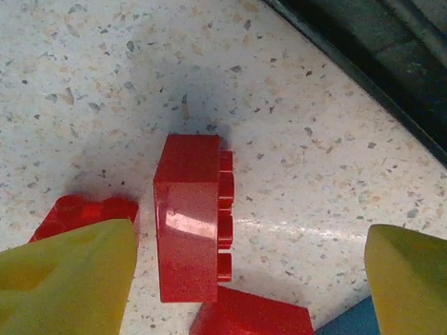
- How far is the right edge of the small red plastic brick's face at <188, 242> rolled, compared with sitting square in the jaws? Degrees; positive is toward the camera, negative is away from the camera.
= -4
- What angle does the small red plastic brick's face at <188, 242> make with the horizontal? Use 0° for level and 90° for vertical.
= 1 degree
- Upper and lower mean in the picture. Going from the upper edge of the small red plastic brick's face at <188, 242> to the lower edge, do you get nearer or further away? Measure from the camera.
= further away
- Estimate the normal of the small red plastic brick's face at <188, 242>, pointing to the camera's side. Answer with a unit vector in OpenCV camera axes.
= [-0.01, 0.49, -0.87]
